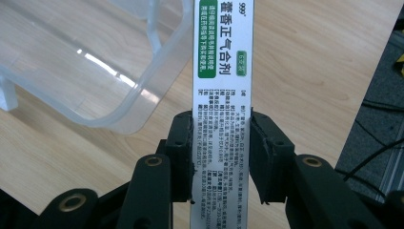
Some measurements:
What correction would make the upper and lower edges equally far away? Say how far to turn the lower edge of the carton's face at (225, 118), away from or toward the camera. turn it toward the camera by 1°
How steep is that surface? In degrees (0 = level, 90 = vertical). 14°
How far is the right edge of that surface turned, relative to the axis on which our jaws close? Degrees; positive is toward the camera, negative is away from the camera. 1
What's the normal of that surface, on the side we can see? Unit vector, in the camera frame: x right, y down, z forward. [-0.01, 0.00, -1.00]
